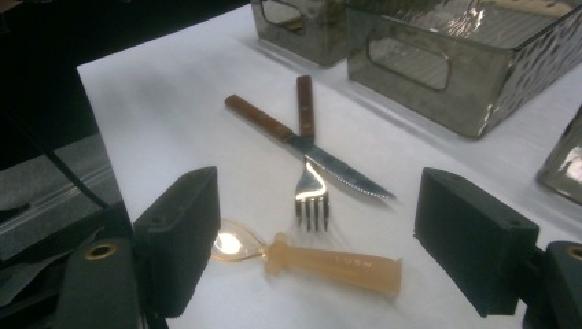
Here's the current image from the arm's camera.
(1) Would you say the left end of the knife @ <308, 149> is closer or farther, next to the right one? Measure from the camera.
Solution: farther
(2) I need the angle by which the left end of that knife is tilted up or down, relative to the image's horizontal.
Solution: 32 degrees up
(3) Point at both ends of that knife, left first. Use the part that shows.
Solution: <226, 98> and <391, 202>
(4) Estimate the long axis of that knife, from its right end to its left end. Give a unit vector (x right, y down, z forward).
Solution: x=-0.67, y=-0.47, z=0.57
